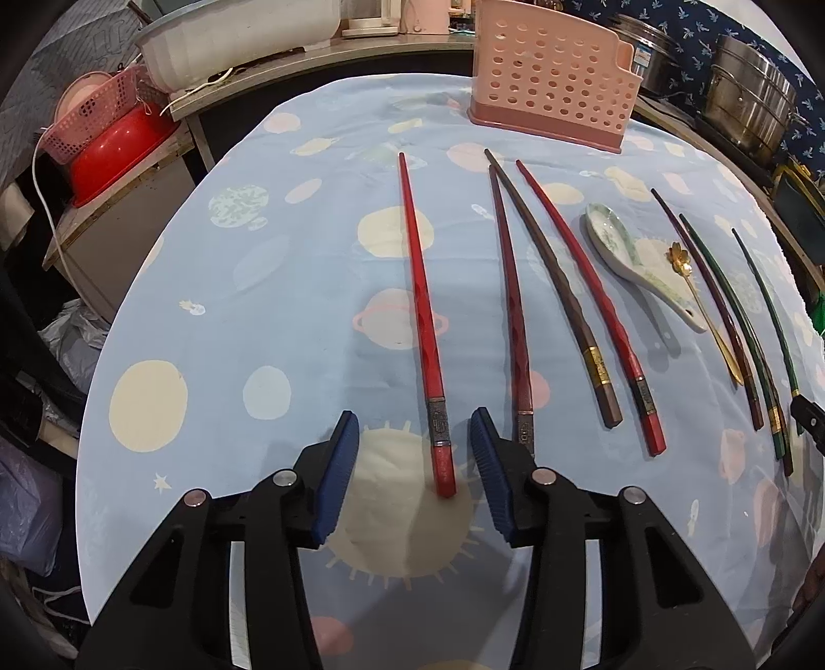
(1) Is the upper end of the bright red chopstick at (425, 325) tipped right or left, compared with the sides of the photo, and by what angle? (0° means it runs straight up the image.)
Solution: 8 degrees left
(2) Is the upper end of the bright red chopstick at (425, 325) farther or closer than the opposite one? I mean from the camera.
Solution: Farther
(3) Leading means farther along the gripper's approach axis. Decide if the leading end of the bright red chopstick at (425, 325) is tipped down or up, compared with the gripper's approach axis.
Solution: Up
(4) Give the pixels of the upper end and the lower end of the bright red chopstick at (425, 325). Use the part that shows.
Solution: (400, 152) and (446, 499)
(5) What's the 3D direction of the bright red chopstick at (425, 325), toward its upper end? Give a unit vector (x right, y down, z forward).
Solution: (-0.09, -0.86, 0.50)
